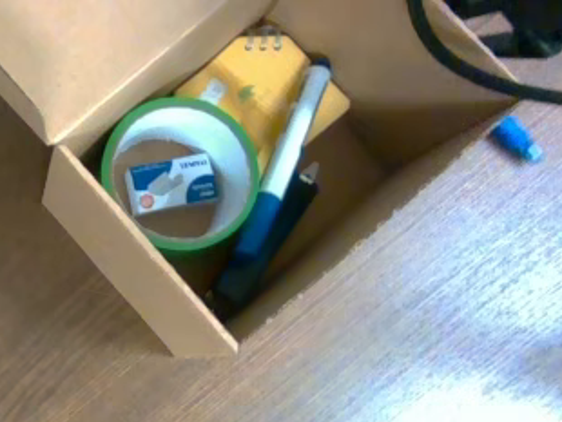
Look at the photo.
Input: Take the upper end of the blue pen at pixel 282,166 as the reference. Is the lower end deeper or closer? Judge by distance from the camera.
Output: closer
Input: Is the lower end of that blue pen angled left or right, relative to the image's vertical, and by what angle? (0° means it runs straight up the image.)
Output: 22 degrees left
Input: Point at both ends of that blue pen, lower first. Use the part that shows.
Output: 243,262 and 325,58
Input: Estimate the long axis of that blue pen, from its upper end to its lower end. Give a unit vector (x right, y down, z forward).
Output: [-0.29, 0.85, -0.45]
